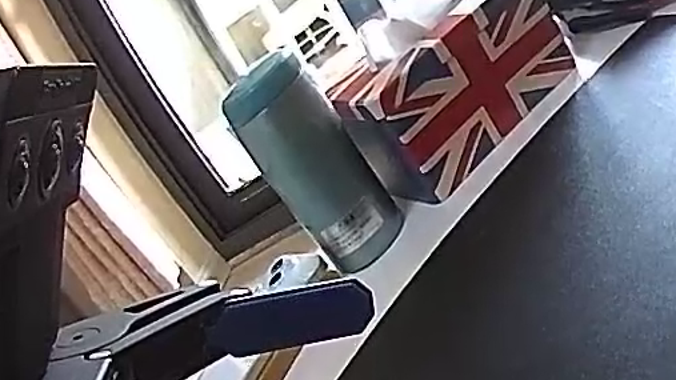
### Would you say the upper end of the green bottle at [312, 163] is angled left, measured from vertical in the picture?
yep

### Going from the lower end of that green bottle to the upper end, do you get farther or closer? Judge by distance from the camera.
closer

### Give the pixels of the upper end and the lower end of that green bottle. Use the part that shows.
[249, 69] and [381, 255]

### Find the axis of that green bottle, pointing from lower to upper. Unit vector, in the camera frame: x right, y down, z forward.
(-0.60, -0.74, -0.31)

